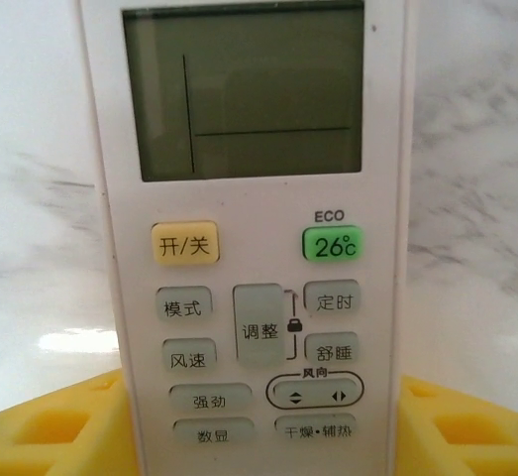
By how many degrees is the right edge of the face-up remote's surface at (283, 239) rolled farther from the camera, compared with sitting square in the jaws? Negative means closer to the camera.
0
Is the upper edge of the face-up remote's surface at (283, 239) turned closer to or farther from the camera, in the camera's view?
closer
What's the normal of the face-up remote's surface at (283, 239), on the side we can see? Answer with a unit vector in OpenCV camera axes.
[-0.02, 0.24, -0.97]
